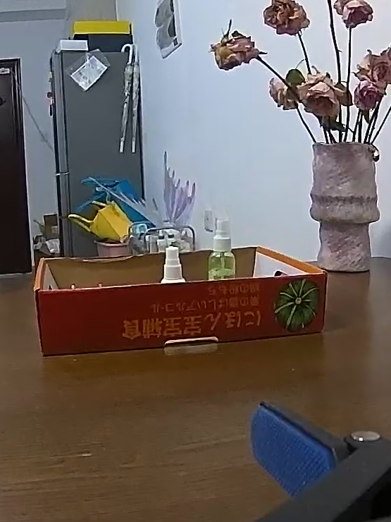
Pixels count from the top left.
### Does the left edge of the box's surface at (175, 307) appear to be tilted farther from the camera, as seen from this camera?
nope

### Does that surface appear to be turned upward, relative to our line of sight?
nope

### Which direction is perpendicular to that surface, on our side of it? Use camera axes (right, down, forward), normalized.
(0.26, 0.18, -0.95)

